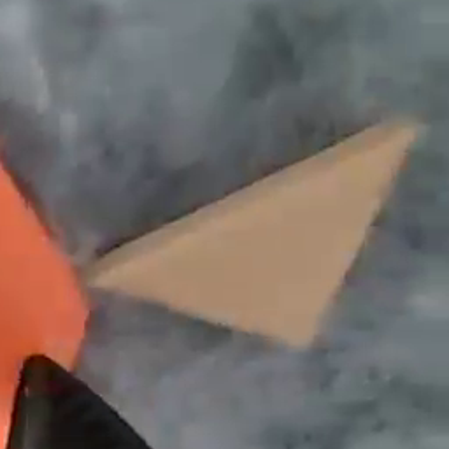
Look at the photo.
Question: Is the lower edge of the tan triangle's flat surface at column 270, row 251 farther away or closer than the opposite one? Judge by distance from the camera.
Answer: farther away

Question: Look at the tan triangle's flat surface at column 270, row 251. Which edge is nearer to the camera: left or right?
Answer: left

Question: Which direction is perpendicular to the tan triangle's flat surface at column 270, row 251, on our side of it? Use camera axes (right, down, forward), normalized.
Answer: [0.23, 0.41, -0.88]

